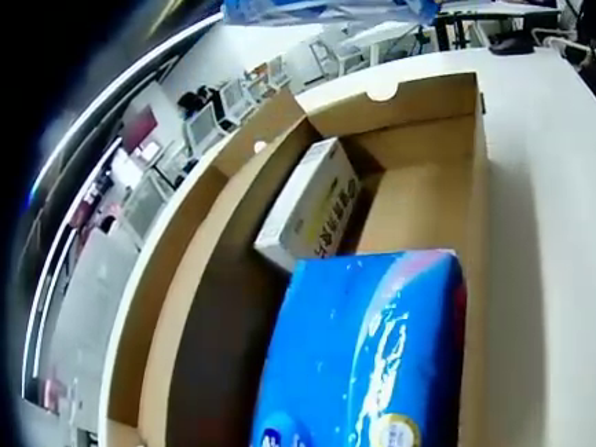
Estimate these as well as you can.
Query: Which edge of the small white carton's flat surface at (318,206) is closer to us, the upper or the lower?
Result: Lower
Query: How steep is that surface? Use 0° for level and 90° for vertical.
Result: 87°
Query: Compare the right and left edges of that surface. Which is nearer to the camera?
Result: Left
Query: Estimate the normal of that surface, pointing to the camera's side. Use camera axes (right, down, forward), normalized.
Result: [0.73, -0.16, -0.67]
